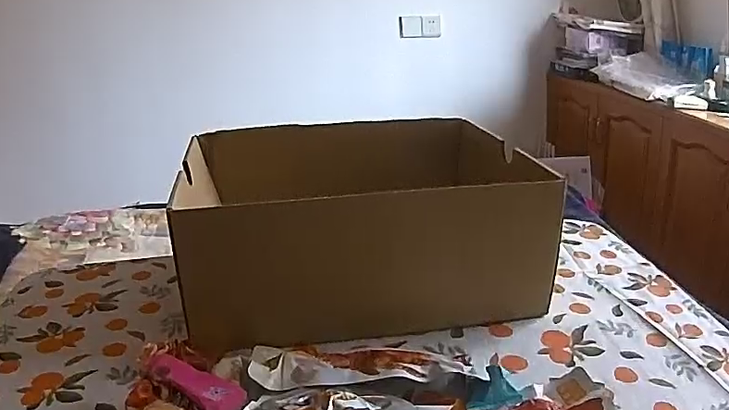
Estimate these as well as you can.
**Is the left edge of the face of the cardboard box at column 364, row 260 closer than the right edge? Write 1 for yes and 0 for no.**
1

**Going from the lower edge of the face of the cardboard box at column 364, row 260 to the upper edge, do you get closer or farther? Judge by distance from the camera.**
Closer

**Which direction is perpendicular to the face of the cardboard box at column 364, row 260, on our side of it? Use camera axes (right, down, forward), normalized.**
[0.21, 0.38, -0.90]

